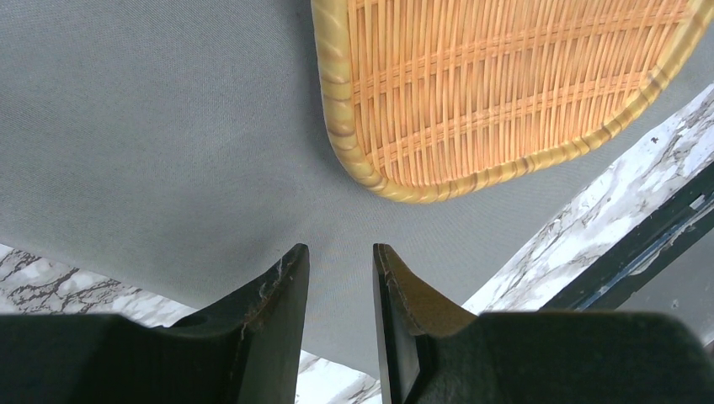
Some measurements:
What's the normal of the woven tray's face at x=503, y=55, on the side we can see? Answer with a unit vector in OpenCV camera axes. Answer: [0.34, 0.47, -0.82]
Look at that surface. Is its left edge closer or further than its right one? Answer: Closer.
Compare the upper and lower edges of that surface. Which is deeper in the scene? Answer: Lower.
